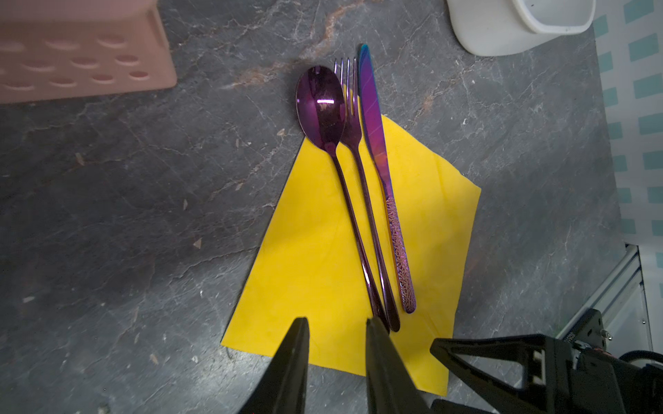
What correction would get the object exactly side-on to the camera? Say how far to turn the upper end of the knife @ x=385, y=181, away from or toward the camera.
turn it 4 degrees away from the camera
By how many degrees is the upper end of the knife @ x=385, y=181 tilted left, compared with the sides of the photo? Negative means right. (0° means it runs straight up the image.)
11
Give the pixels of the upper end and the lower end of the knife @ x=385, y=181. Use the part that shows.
x=358, y=46 and x=412, y=312
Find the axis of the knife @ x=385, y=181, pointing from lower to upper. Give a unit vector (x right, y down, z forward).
[-0.23, -0.97, -0.10]
